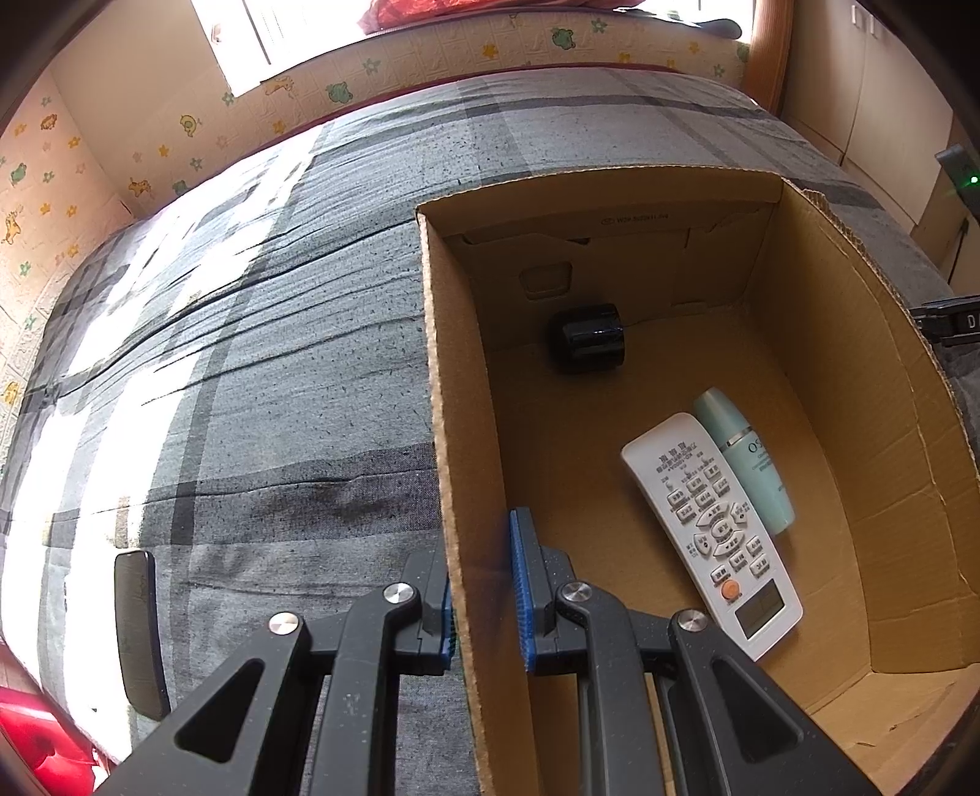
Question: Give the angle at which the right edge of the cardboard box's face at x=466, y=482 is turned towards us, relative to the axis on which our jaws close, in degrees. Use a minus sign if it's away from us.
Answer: -64

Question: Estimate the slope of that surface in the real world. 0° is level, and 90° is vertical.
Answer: 76 degrees

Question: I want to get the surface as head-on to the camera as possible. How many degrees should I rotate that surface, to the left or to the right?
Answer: turn it 67 degrees left

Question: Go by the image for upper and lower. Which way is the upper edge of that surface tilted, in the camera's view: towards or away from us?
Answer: away

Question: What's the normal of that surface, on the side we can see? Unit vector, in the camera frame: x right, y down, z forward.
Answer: [0.91, -0.32, -0.26]

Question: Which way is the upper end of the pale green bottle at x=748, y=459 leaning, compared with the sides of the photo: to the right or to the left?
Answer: left

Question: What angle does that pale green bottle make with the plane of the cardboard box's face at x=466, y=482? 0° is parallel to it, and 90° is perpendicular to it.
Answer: 14 degrees

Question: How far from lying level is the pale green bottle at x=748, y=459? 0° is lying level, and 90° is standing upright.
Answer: 1 degree

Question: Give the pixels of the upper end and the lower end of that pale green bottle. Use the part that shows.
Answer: x=704, y=392 and x=786, y=529

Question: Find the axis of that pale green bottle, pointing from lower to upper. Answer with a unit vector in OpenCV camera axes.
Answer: [-0.39, -0.77, 0.50]

